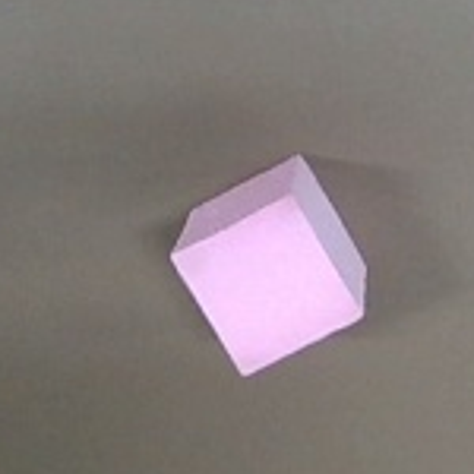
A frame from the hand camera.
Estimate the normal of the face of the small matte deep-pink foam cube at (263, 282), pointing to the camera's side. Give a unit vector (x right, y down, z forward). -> (-0.18, 0.30, -0.94)
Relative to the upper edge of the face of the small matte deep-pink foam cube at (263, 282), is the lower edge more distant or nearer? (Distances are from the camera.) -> more distant
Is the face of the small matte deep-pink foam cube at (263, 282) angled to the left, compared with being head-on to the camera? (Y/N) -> Y
